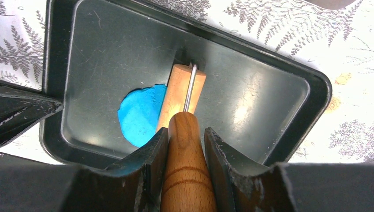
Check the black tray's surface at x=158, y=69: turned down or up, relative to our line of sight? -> Down.
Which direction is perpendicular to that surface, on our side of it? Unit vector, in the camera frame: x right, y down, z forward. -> x=0.01, y=0.42, z=-0.91
